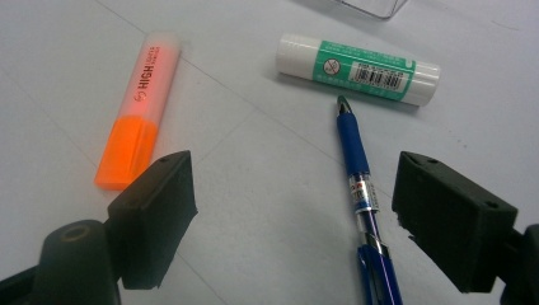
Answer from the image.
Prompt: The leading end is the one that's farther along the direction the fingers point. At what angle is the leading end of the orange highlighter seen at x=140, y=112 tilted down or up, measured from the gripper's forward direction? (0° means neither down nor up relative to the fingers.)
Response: Up by 45 degrees

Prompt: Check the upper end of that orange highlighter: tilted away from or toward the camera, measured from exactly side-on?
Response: Away from the camera

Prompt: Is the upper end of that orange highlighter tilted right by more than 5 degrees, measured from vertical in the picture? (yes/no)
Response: Yes

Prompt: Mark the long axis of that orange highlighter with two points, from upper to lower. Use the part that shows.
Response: x=167, y=32 and x=114, y=191

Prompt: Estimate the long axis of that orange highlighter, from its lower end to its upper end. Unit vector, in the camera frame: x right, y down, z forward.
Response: (0.05, -0.88, 0.47)

